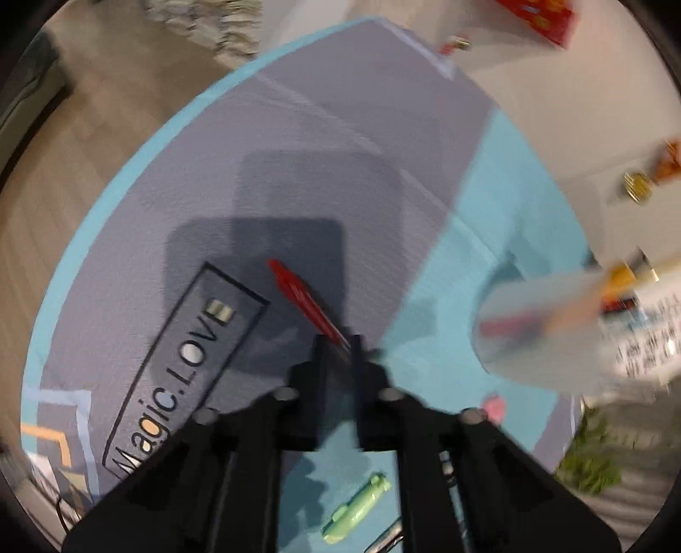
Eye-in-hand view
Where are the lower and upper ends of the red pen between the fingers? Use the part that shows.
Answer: (348, 351) and (269, 259)
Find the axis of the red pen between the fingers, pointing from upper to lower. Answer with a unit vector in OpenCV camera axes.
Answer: (0.63, 0.77, 0.11)
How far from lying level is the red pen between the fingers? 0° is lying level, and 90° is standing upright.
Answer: 1°
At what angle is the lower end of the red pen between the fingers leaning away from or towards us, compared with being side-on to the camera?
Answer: Away from us by 7°
